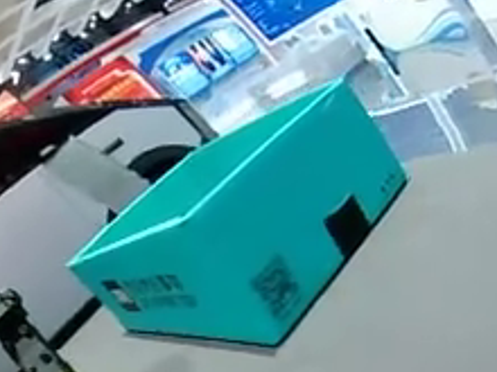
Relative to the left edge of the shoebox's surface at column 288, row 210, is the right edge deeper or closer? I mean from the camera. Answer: Deeper
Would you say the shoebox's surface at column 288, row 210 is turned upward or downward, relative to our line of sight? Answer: Upward
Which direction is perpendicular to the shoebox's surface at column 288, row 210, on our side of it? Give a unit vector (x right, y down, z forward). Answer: (0.59, -0.21, -0.78)
